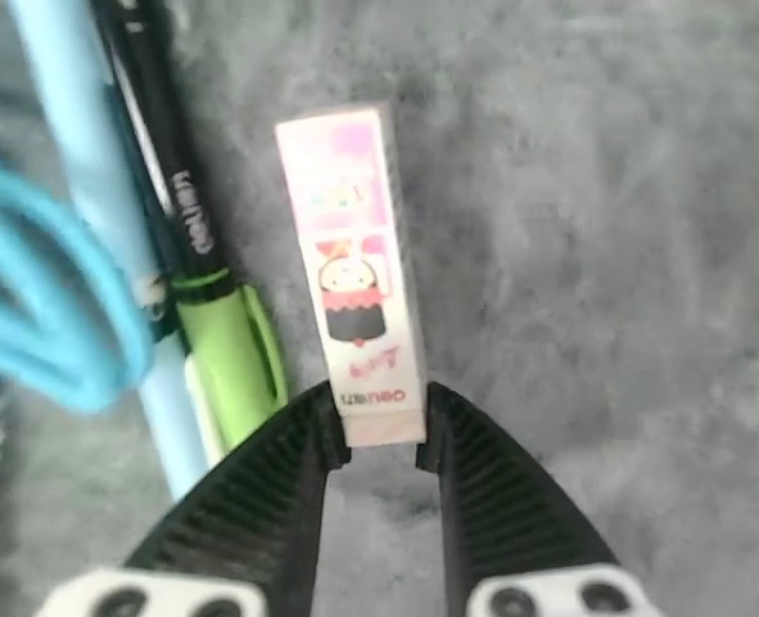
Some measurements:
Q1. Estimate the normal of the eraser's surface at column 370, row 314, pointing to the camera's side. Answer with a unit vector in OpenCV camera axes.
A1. (-0.09, 0.47, -0.88)

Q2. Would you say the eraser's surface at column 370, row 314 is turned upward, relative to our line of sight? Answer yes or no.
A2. no

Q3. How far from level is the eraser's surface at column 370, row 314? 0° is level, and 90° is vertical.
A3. 4 degrees

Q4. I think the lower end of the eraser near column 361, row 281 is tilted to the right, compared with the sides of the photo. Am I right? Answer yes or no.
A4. yes

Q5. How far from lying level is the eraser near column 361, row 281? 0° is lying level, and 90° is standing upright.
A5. 3 degrees

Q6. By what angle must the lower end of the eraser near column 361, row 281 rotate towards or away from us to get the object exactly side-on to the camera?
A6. turn it towards us by 26 degrees

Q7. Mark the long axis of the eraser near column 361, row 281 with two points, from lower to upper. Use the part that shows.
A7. column 385, row 448 and column 334, row 109

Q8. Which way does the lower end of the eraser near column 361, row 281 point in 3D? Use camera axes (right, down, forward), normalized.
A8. (0.12, 0.89, 0.44)

